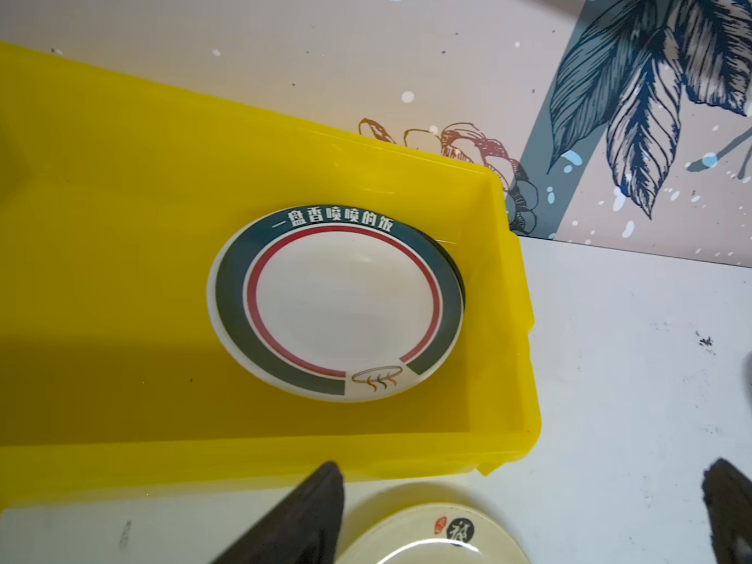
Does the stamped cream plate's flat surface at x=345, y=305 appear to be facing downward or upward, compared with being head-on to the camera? Up.
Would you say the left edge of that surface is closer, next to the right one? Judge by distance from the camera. Yes.
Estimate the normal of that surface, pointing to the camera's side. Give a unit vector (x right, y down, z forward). [0.18, -0.61, -0.77]
